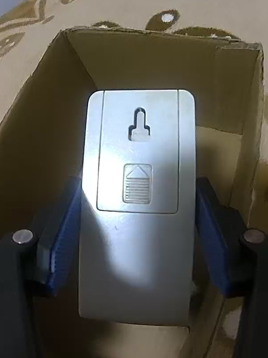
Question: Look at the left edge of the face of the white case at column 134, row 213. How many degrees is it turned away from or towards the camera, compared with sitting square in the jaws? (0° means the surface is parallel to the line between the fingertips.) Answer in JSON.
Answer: {"direction": "away", "degrees": 4}

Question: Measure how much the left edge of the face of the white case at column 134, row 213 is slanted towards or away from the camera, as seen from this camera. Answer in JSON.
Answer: {"direction": "away", "degrees": 4}

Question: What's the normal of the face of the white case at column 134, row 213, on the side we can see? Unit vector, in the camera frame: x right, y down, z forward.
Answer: x=-0.08, y=-0.05, z=-1.00

